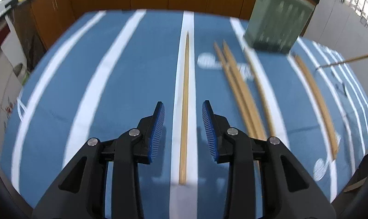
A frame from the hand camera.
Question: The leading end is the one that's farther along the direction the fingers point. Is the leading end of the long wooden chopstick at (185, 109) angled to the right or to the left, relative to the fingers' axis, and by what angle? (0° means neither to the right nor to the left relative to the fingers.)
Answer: 3 degrees right

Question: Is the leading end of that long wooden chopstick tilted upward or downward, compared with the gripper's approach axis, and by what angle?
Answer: 30 degrees up

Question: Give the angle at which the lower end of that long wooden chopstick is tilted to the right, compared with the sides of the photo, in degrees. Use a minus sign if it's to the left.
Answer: -2

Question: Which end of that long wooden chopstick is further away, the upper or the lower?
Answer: Upper

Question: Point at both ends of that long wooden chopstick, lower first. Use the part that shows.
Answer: (181, 184) and (187, 32)

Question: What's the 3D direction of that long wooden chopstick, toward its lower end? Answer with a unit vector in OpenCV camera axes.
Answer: (-0.04, 0.88, -0.48)

